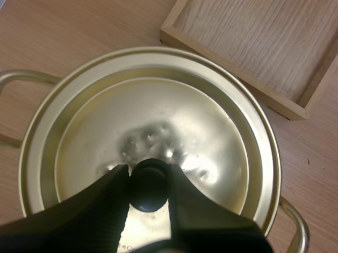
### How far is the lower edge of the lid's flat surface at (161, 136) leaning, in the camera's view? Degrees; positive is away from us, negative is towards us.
5

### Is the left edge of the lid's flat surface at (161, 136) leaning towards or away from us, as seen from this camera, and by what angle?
Away by 2 degrees.

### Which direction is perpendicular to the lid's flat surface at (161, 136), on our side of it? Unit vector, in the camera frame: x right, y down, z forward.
(0.00, 0.03, -1.00)

